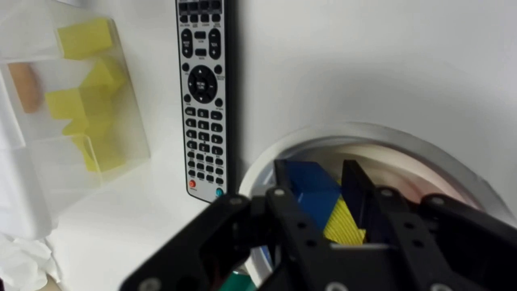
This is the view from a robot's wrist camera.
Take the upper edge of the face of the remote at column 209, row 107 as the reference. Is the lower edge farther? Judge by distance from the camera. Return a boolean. true
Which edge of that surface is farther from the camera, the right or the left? the left edge
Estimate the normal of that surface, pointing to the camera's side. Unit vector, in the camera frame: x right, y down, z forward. (-0.50, 0.26, -0.82)
